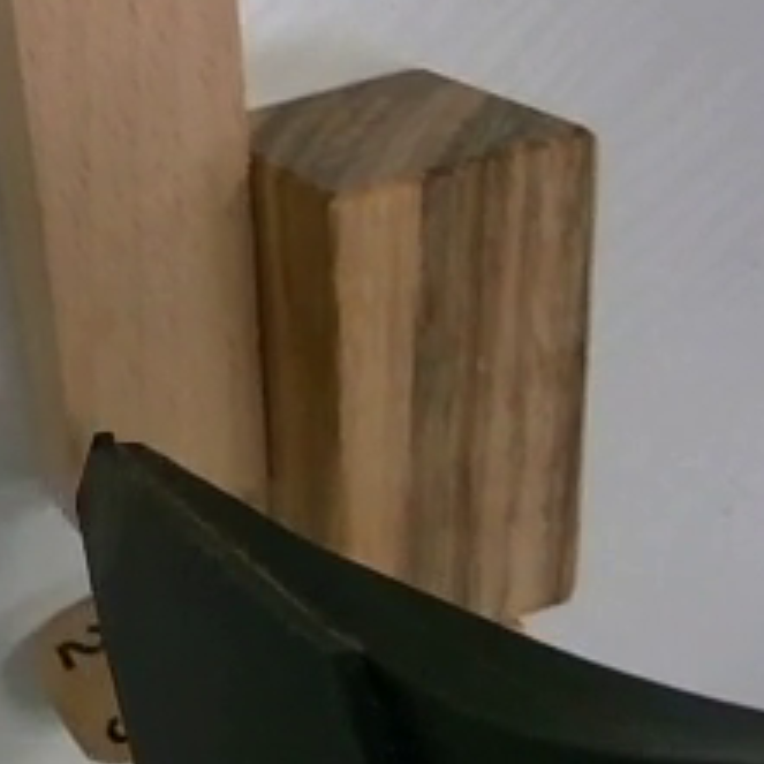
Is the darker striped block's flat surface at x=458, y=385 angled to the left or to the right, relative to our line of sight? right
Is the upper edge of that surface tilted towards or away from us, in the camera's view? towards
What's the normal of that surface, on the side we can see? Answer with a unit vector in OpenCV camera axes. (0.54, 0.39, -0.74)
